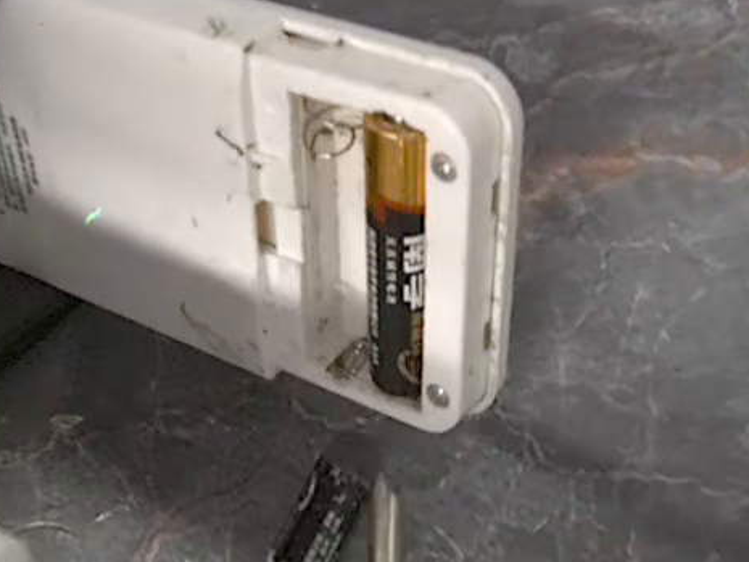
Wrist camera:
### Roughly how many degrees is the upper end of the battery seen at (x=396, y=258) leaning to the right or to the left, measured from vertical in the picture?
0 degrees

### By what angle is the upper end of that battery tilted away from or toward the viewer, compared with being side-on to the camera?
37 degrees toward

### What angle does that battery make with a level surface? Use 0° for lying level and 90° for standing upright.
57 degrees

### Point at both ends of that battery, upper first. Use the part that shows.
(x=395, y=114) and (x=396, y=398)

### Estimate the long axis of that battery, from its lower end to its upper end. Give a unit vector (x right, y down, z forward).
(-0.01, -0.79, -0.61)

